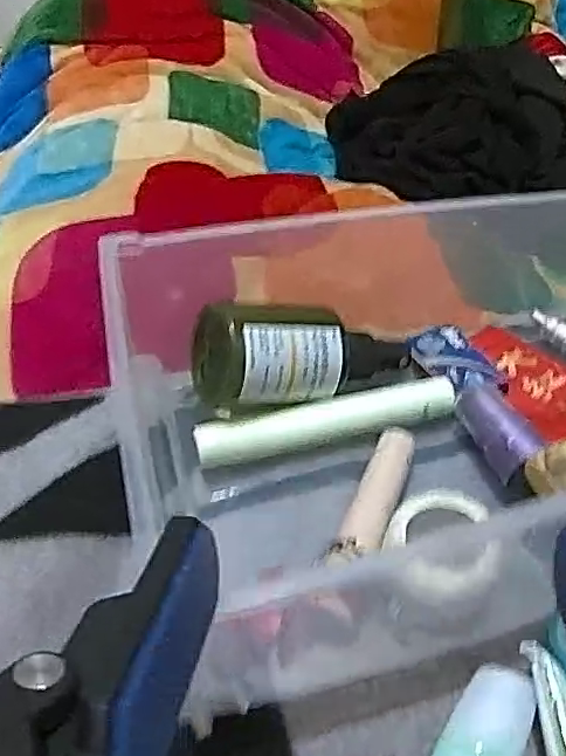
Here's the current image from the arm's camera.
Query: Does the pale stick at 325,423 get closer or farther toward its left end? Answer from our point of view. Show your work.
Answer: Ends: left 197,453; right 453,391
Axis, right to left (right, down, forward): x=-0.94, y=0.20, z=-0.26
Result: Closer.
